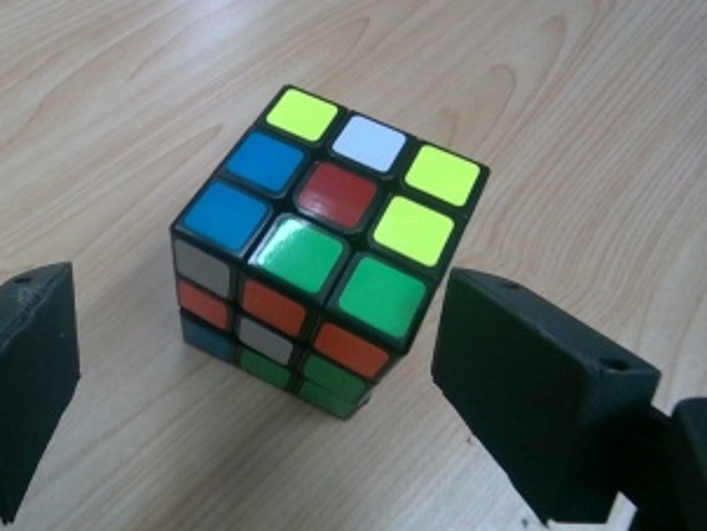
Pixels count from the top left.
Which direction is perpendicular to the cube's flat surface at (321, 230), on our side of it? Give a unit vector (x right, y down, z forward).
(0.23, -0.47, -0.85)

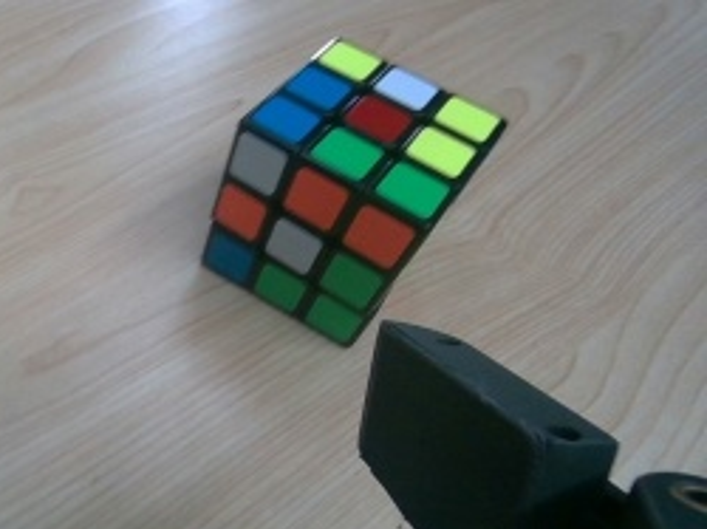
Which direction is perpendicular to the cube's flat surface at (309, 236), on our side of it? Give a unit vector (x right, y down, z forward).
(-0.35, 0.54, -0.76)

